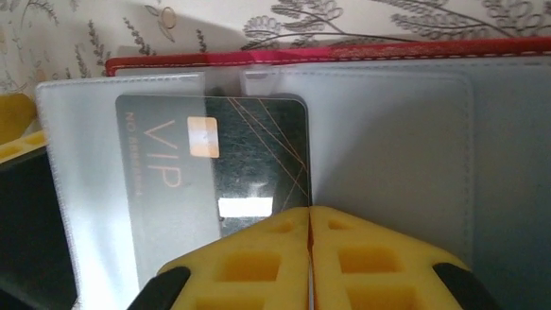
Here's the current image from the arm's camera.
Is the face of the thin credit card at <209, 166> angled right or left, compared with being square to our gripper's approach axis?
left
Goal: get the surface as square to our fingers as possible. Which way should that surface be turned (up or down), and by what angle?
turn it down by 15°
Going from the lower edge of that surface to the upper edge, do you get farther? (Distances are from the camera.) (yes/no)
no
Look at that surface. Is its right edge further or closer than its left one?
closer
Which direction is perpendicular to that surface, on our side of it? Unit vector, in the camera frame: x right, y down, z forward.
[-0.40, 0.35, -0.85]
